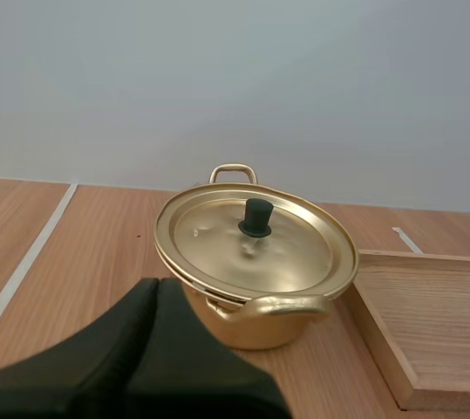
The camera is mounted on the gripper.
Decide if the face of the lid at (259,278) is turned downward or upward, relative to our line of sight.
upward

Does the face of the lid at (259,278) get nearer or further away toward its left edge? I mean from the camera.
nearer

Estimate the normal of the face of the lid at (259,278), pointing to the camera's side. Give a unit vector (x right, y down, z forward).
(0.13, -0.87, -0.48)

